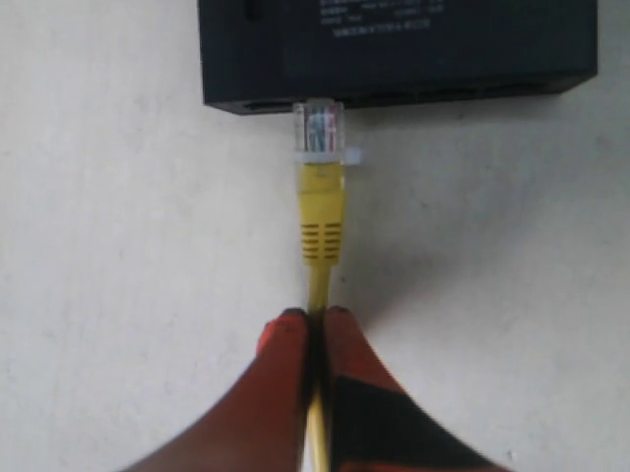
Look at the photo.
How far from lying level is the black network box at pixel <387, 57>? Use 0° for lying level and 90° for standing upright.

0°

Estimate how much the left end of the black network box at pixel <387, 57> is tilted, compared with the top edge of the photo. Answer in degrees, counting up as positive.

-3

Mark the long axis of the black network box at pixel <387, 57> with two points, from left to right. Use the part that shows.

<200, 65> and <599, 47>

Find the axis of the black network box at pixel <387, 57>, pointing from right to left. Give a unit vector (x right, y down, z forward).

x=-0.98, y=-0.03, z=0.20

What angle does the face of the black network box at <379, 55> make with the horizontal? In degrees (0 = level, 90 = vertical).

1°

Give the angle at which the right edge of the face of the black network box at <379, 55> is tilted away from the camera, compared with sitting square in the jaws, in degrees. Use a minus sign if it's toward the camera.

-13

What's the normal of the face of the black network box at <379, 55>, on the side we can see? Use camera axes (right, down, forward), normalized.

x=-0.22, y=0.15, z=-0.96

